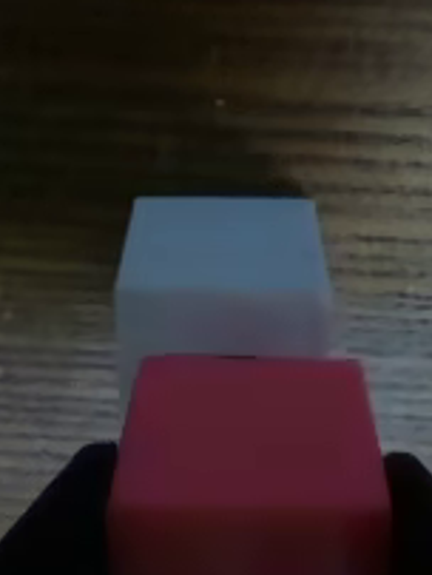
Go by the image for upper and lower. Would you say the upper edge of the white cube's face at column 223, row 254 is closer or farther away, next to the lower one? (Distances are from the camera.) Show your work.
Normal (right, down, forward): x=0.04, y=-0.81, z=-0.58
Result: farther away
